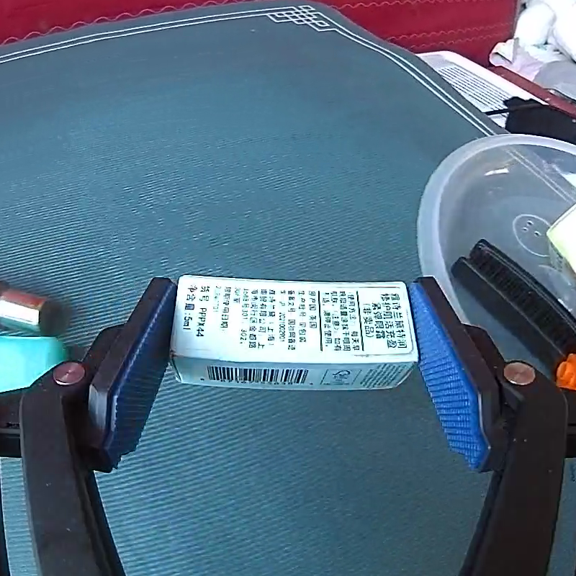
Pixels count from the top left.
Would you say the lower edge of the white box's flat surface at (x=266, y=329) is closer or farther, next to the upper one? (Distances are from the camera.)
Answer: Closer.
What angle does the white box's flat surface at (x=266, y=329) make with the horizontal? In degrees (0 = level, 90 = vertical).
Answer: 4 deg.
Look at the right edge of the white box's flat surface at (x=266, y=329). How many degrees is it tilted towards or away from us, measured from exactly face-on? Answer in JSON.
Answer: {"direction": "none", "degrees": 0}
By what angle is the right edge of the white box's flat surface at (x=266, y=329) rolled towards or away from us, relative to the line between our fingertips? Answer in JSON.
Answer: {"direction": "away", "degrees": 2}
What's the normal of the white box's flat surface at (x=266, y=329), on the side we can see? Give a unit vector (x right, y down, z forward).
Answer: [0.04, -0.56, -0.83]
